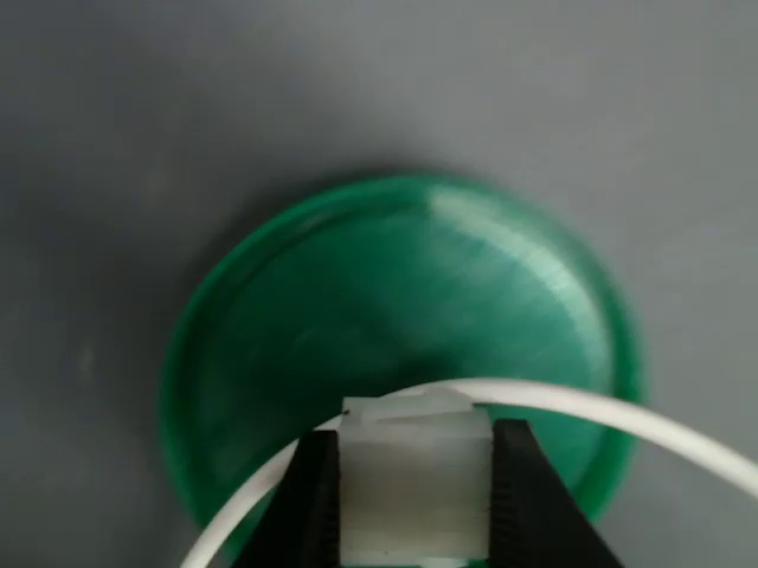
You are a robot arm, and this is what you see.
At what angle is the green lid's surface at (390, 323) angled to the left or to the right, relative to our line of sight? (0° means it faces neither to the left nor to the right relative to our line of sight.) 3° right.
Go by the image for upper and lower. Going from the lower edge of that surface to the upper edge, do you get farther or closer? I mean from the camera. Closer.
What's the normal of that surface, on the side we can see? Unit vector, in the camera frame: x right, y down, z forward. [0.03, 0.31, -0.95]
